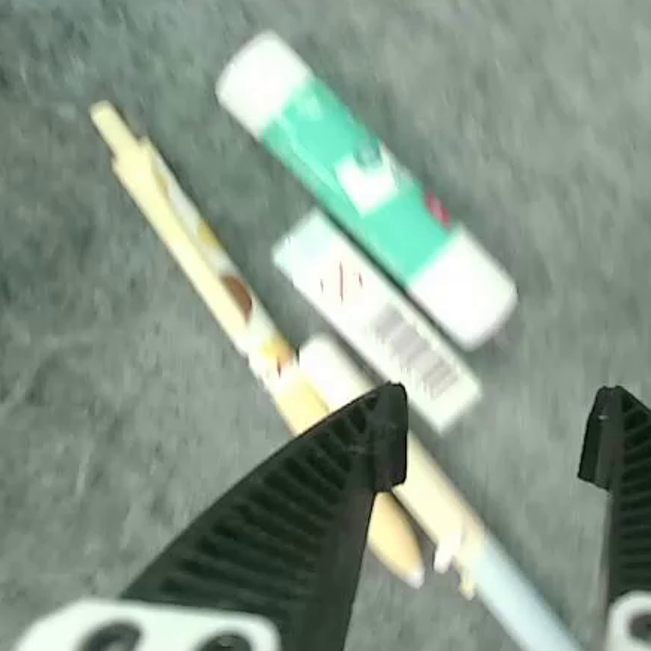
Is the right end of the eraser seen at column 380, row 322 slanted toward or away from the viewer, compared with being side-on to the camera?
Away.

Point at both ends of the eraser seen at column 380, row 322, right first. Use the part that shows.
column 469, row 409 and column 289, row 232

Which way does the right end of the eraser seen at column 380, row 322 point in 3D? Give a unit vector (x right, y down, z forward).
(0.70, 0.67, 0.22)

